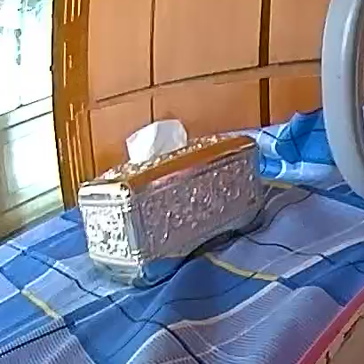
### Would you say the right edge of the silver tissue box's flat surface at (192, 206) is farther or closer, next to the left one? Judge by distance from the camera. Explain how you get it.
Normal (right, down, forward): [0.56, 0.02, -0.83]
Result: farther

